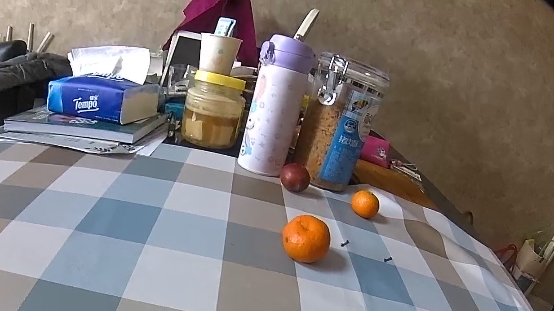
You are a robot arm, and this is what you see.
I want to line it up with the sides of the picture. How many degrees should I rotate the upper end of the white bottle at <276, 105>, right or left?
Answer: Turn it 13 degrees left
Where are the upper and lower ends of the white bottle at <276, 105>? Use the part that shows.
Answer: <291, 37> and <259, 173>
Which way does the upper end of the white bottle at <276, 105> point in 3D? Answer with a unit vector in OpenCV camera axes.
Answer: x=0.25, y=-0.93, z=-0.26
